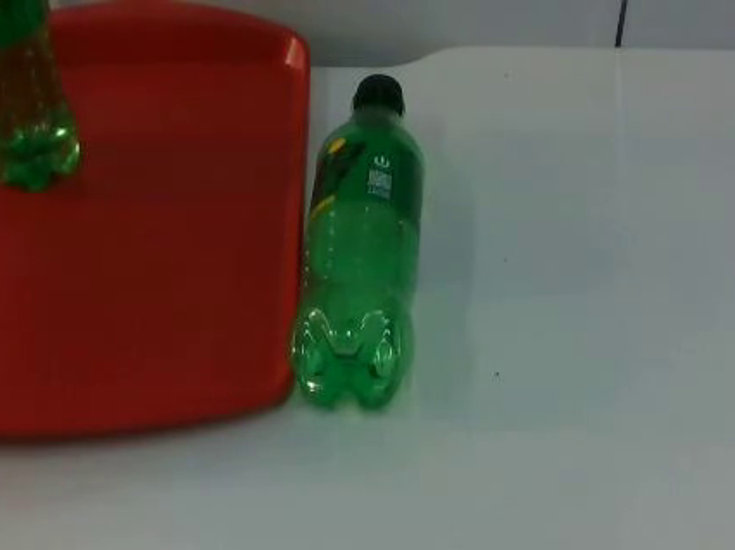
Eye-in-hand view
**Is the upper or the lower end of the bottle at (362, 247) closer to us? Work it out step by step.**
Ends: lower (345, 407); upper (380, 75)
Axis, upper to lower (right, down, forward): (-0.07, 0.73, -0.67)
Result: lower

